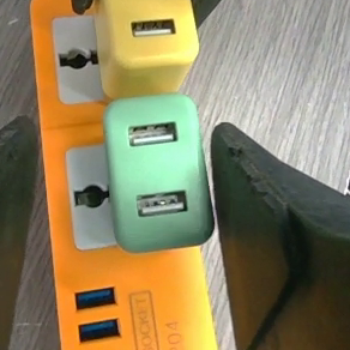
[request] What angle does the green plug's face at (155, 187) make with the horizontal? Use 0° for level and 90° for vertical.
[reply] 7°.
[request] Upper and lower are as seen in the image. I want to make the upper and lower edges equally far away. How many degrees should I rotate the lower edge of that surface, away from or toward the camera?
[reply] Turn it 1° away from the camera.
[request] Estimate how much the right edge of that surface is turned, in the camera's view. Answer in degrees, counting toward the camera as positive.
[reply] -4
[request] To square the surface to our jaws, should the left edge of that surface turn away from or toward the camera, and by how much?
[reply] Turn it 2° away from the camera.
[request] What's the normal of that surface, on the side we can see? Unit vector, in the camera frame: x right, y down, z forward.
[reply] (0.11, -0.04, -0.99)
